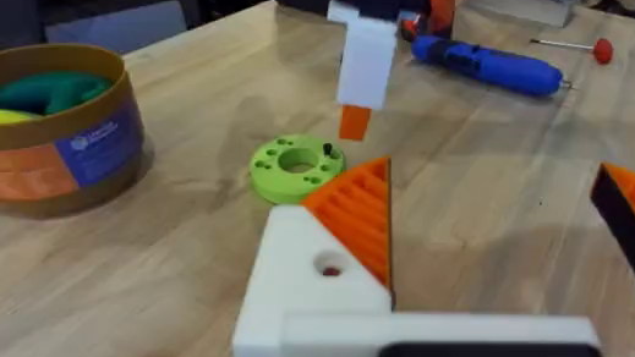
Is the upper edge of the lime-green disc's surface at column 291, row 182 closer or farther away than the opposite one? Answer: Farther away
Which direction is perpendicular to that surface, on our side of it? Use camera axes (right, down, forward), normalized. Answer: x=-0.06, y=-0.75, z=-0.66
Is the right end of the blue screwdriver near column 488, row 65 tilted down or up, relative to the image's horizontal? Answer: Down
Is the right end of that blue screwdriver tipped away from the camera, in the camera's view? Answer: No
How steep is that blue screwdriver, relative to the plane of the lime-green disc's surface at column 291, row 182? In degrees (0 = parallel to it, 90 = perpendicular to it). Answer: 1 degree
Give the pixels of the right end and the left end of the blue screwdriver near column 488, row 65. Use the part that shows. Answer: column 569, row 87 and column 412, row 44
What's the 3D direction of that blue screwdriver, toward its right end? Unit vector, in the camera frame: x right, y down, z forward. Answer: x=0.78, y=0.36, z=-0.51
